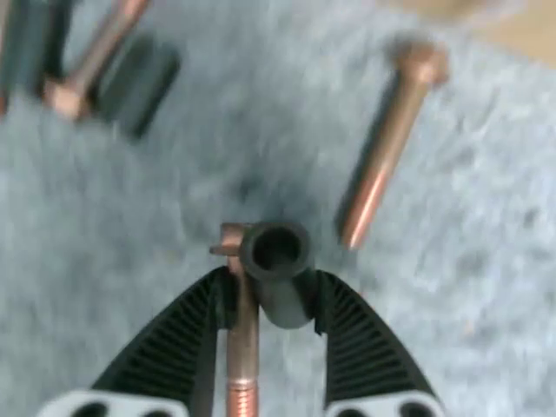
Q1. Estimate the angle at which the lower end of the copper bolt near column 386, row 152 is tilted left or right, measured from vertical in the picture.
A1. 23 degrees left

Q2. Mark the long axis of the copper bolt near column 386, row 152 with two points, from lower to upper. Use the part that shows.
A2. column 346, row 247 and column 432, row 44

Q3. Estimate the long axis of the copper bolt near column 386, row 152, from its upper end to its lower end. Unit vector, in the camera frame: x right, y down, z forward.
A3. (-0.38, 0.92, 0.04)

